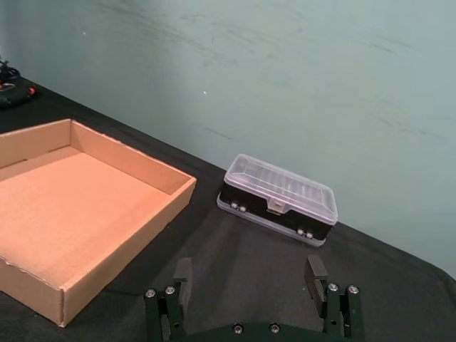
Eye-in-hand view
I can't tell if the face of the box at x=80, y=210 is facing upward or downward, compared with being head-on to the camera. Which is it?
Up.
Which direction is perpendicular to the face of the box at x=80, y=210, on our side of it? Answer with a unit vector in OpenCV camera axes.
x=0.31, y=-0.84, z=-0.45
